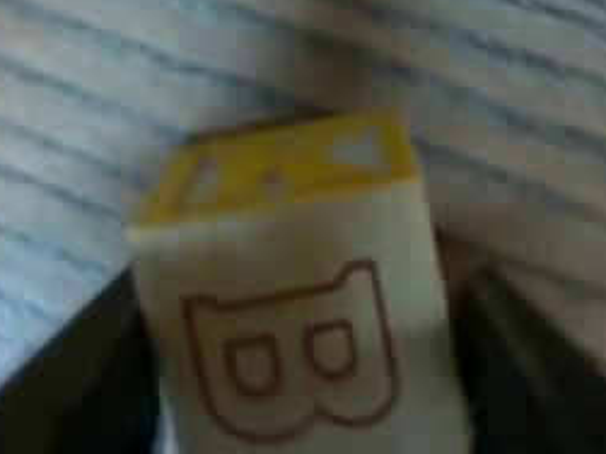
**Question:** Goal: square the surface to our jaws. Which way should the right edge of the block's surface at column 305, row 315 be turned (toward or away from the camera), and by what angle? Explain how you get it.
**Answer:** Normal (right, down, forward): x=0.00, y=0.29, z=-0.96
Line between the fingertips: x=1.00, y=0.01, z=-0.01
Result: Turn it toward the camera by 1°

